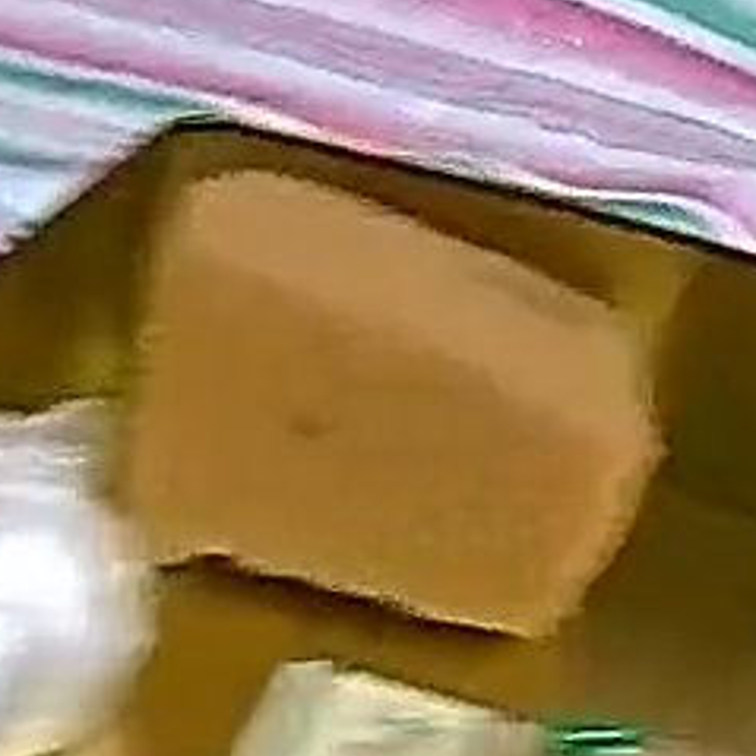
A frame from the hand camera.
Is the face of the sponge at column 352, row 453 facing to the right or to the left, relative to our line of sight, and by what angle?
To the left by 5°
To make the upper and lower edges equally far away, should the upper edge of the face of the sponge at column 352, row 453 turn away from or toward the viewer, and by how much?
Turn it away from the viewer by 21°
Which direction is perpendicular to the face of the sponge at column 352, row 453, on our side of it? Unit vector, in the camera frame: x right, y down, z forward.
x=-0.07, y=0.33, z=-0.94
